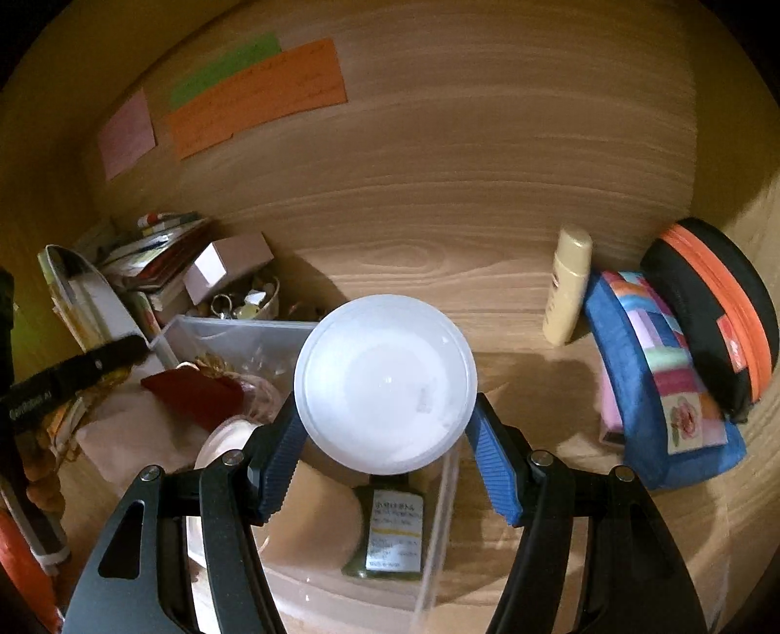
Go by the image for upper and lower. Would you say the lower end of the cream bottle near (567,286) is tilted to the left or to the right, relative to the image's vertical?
to the left
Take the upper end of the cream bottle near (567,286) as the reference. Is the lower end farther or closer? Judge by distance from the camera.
farther
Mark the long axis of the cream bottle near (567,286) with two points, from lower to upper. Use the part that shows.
(553,344) and (577,227)
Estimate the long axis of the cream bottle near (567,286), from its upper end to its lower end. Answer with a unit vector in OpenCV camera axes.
(0.16, 0.77, 0.62)
